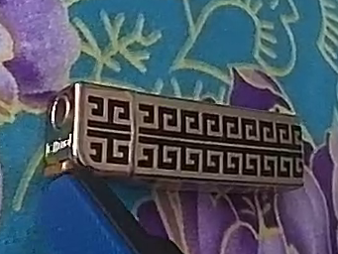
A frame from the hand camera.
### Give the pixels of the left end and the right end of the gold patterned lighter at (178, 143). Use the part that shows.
(48, 123) and (306, 159)

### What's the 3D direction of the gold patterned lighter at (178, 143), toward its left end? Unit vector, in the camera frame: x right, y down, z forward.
(-0.80, -0.14, -0.58)

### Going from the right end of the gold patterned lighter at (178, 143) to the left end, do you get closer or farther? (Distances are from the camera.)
Closer.

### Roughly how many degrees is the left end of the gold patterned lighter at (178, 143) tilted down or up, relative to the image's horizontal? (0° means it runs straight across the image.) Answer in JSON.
{"direction": "up", "degrees": 8}

